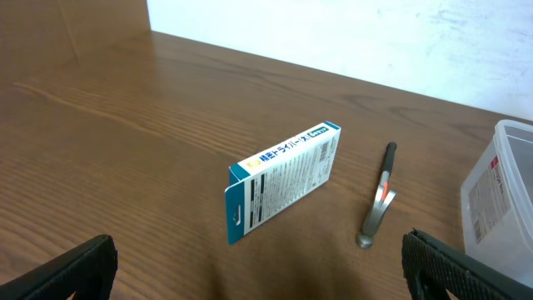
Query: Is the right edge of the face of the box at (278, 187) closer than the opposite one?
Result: no
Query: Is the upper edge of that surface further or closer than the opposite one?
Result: closer
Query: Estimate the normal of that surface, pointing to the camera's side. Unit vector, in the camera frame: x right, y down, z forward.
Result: x=0.65, y=0.48, z=-0.59
